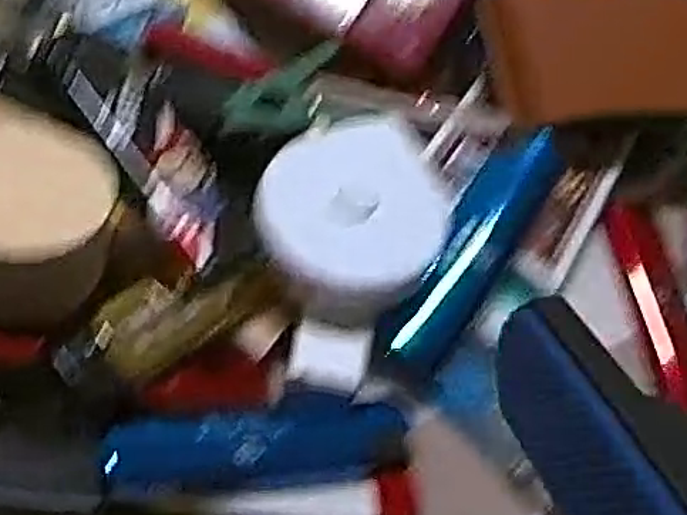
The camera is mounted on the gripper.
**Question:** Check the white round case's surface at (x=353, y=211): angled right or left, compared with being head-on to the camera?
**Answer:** right

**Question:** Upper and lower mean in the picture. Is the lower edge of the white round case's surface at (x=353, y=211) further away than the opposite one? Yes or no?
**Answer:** no

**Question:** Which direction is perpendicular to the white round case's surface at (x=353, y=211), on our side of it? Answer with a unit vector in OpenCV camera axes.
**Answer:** (0.22, -0.51, -0.83)

